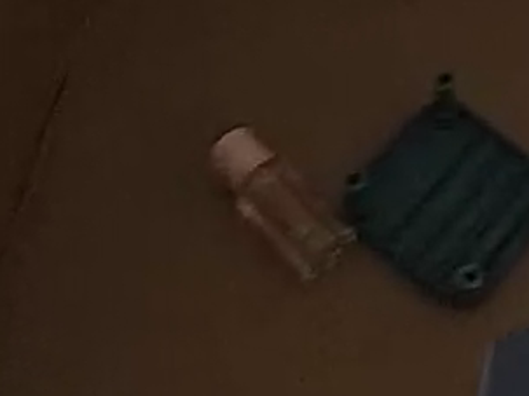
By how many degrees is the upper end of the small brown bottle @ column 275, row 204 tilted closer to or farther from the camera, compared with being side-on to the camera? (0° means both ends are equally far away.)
farther by 6°
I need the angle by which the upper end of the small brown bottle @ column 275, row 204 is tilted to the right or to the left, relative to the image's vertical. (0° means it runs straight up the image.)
left by 40°
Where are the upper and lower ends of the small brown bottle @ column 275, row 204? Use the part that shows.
column 220, row 136 and column 331, row 270
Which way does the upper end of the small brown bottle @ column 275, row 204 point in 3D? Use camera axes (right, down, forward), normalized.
[-0.64, -0.76, 0.11]
